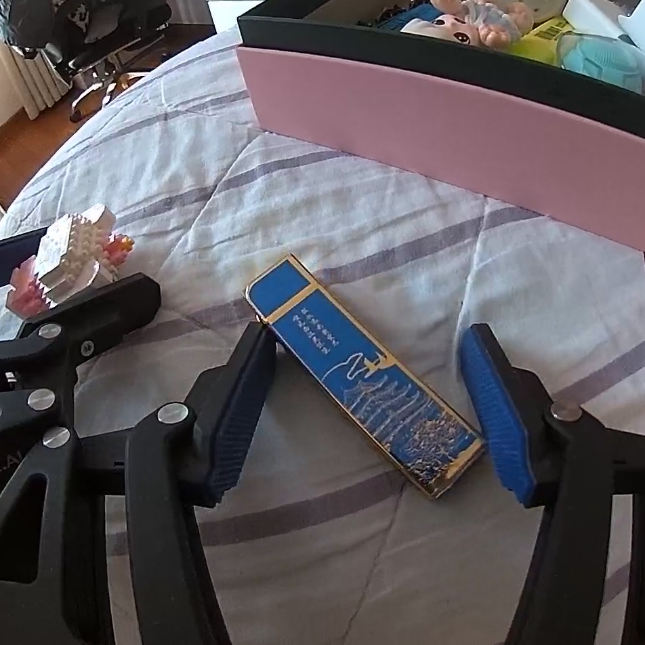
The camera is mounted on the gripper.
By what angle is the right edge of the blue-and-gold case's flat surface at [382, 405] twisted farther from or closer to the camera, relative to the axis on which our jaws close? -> 2 degrees closer
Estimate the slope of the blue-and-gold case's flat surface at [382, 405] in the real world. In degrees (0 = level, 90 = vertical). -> 5 degrees
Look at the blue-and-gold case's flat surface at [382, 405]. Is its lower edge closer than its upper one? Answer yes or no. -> yes
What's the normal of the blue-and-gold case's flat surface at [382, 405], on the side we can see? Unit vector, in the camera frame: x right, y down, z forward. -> x=-0.13, y=-0.36, z=-0.92
